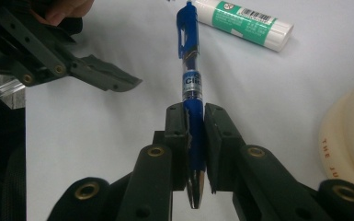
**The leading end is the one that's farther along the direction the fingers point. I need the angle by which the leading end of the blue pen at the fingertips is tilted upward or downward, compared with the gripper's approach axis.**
45° up

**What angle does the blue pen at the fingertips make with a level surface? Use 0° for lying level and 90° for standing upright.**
1°

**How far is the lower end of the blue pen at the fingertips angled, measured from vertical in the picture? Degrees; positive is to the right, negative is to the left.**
4

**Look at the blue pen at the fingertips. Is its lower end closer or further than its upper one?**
closer

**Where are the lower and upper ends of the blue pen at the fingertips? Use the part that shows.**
(200, 208) and (186, 1)

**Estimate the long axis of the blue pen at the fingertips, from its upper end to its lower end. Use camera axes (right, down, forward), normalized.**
[0.02, 0.89, -0.45]

